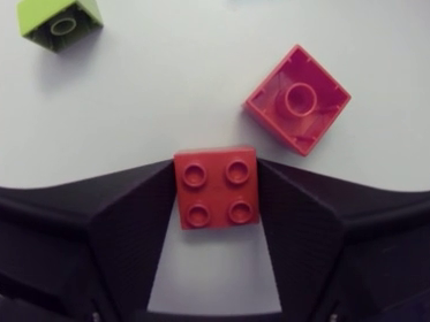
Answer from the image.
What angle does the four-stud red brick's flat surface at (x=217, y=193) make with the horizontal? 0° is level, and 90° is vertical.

1 degree

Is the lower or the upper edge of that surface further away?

lower

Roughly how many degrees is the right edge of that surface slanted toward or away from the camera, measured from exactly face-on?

2 degrees away

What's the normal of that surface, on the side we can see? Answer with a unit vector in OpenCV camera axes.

(0.02, 0.15, -0.99)

